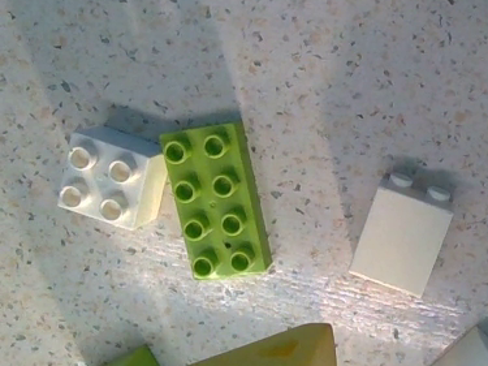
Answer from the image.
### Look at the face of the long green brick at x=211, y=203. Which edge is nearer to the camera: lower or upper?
Upper

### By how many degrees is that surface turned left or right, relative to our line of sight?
Left by 24°

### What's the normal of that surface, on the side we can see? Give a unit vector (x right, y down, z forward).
[-0.34, 0.22, -0.92]

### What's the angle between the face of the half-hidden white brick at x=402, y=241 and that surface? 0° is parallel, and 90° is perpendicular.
0°

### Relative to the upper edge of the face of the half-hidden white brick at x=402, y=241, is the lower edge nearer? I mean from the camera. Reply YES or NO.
NO

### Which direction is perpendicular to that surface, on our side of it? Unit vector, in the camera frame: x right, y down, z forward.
[-0.34, 0.22, -0.91]

